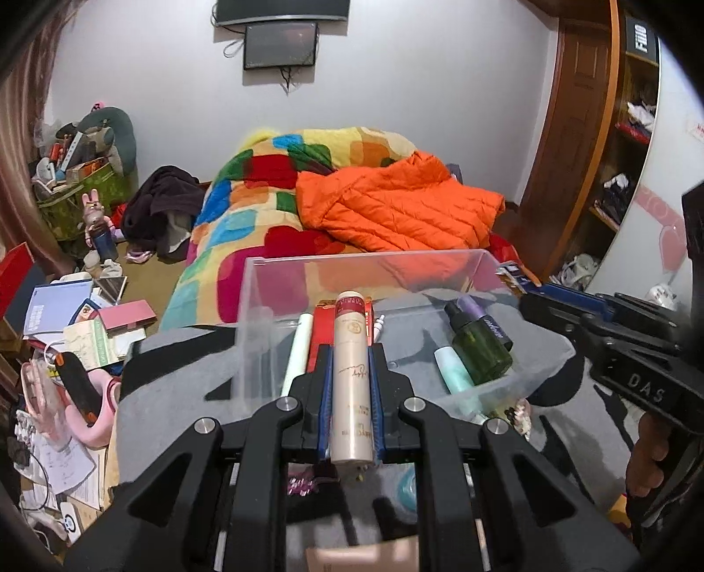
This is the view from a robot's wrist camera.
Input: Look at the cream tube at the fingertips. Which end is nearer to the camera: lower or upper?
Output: The lower end
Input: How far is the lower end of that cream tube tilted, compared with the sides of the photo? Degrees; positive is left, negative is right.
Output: 1
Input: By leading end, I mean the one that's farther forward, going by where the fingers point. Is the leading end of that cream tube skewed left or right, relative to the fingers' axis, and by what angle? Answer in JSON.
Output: {"direction": "right", "degrees": 1}
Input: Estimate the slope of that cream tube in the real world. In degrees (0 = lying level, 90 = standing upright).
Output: 1 degree
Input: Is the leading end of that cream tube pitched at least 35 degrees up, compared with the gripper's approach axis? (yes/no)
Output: No
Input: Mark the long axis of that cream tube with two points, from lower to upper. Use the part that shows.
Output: (349, 466) and (352, 291)
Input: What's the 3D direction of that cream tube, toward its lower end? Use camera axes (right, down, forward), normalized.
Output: x=-0.01, y=0.59, z=-0.81
